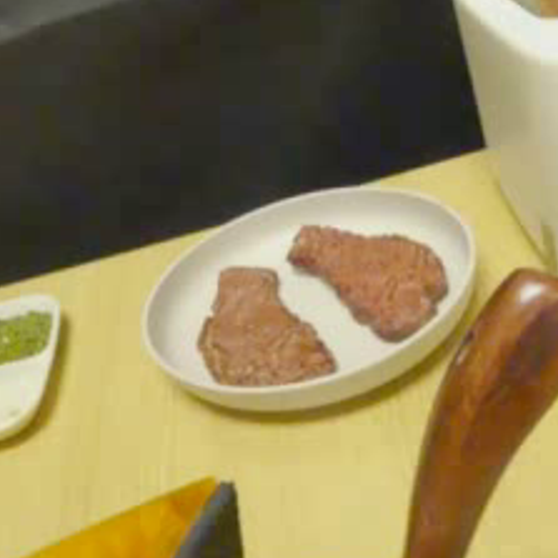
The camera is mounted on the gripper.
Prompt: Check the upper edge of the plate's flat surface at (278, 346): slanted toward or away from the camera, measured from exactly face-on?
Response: away

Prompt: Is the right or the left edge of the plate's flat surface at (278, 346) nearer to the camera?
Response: right

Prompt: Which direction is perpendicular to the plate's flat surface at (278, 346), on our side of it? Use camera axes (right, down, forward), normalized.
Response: (-0.32, -0.76, -0.57)

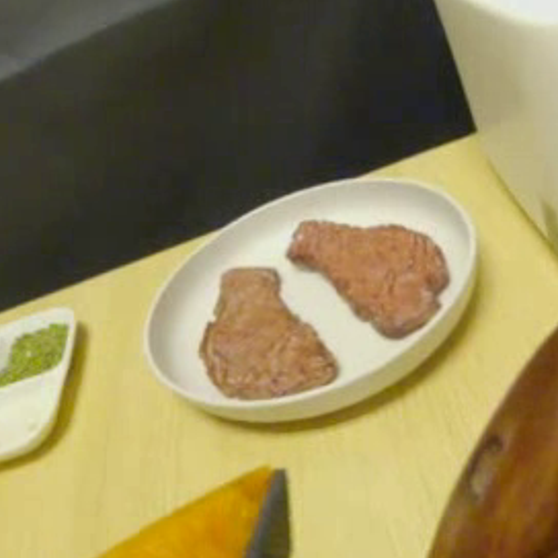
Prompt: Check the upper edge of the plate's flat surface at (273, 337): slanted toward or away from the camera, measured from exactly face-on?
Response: away

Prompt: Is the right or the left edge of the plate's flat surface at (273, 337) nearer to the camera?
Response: right

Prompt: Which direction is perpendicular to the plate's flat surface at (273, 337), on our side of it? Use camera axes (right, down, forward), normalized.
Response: (-0.41, -0.72, -0.56)

